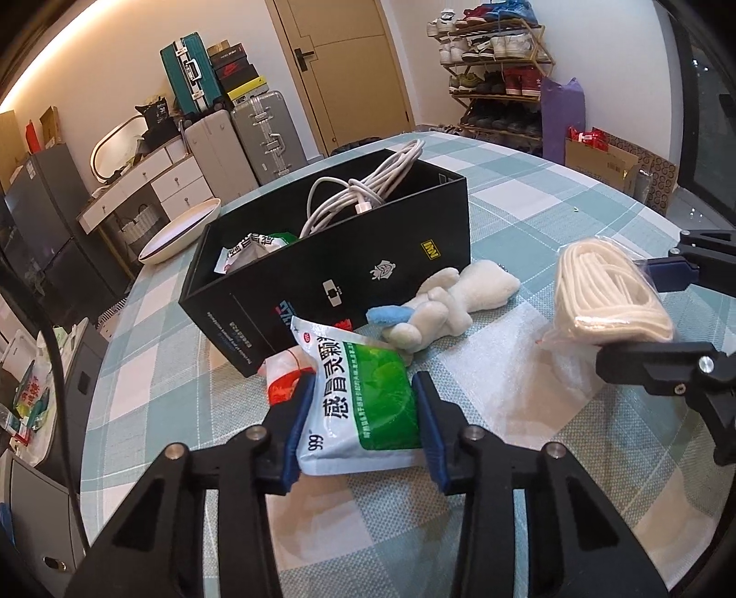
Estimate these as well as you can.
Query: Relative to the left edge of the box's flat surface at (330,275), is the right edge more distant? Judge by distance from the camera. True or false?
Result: True
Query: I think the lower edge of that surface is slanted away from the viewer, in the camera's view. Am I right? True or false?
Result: True
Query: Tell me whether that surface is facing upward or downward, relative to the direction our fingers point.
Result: Down
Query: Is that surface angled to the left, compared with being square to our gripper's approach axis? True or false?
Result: False
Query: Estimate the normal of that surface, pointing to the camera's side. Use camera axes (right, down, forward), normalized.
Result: x=0.35, y=0.56, z=-0.75
